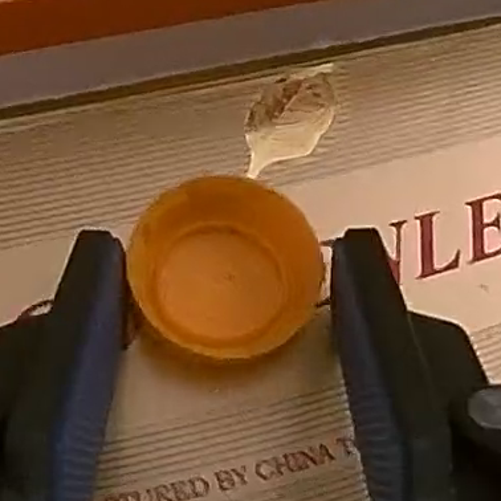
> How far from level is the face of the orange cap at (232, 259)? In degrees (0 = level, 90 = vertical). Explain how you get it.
Normal (right, down, forward): (0.01, 0.18, -0.98)
Up: (0.11, -0.30, -0.95)
Result: 29 degrees.
